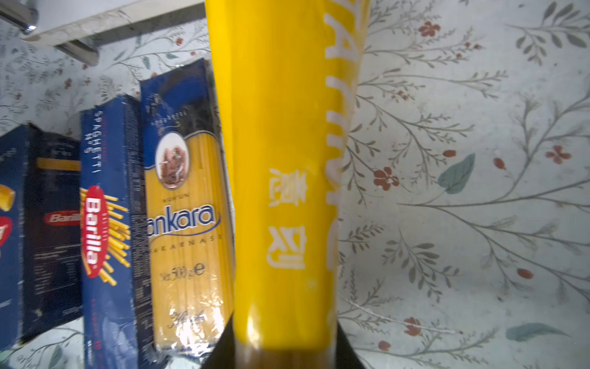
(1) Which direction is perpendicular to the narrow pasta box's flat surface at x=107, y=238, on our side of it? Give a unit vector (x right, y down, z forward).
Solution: [0.02, -0.20, -0.98]
